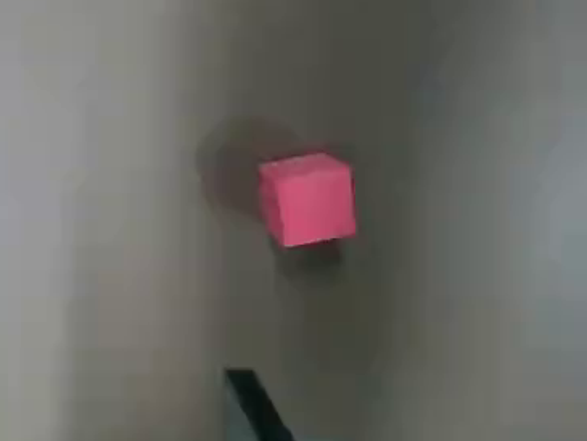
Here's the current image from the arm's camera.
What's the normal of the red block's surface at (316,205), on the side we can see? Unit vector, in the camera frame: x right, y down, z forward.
x=0.27, y=0.23, z=-0.94

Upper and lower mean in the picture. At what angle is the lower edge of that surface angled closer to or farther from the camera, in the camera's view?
Farther from the camera by 12 degrees

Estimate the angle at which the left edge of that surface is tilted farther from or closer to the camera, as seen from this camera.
Closer to the camera by 18 degrees

